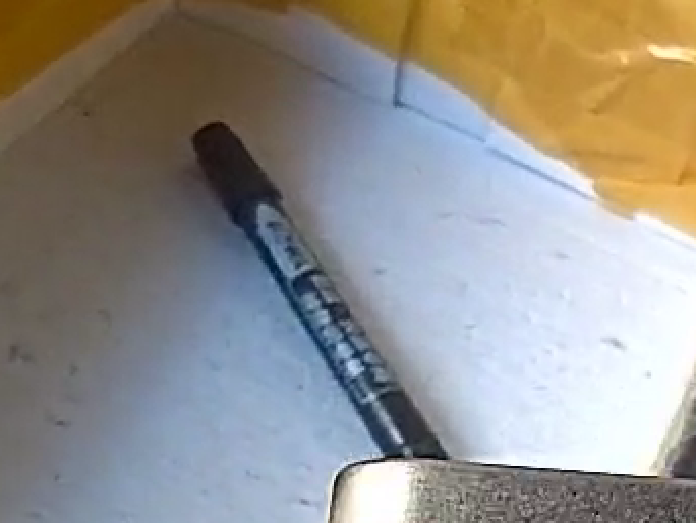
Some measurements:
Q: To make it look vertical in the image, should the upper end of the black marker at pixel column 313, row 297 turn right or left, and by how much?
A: Turn it right by 32°
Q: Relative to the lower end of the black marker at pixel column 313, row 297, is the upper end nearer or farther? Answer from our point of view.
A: Farther
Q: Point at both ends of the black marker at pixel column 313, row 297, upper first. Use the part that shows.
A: column 204, row 124 and column 423, row 469
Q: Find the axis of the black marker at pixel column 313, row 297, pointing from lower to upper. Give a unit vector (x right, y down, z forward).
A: [-0.46, -0.69, 0.56]
